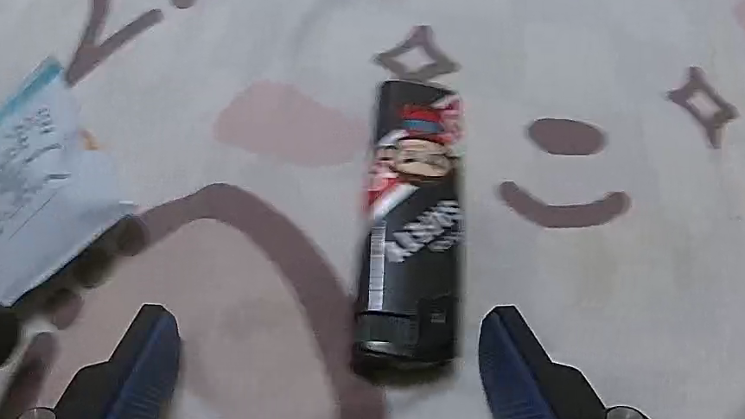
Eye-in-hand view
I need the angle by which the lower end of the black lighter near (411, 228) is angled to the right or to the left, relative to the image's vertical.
2 deg to the left
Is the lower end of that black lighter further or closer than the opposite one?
closer
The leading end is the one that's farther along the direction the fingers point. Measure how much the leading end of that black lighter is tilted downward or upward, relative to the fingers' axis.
42 deg upward
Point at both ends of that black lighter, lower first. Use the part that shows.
(403, 375) and (415, 81)
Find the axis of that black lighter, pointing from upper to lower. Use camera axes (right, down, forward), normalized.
(-0.07, 0.86, -0.50)
